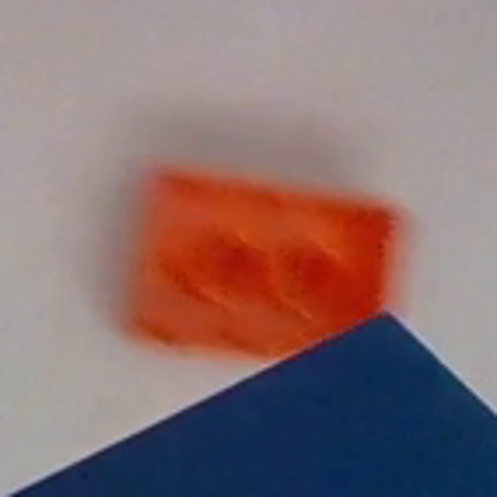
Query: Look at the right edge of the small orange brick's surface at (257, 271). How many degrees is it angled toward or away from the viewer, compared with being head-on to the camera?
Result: 15° away from the viewer
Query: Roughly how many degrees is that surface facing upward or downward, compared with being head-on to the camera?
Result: 0°
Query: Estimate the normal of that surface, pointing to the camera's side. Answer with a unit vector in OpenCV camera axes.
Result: x=0.25, y=-0.01, z=-0.97
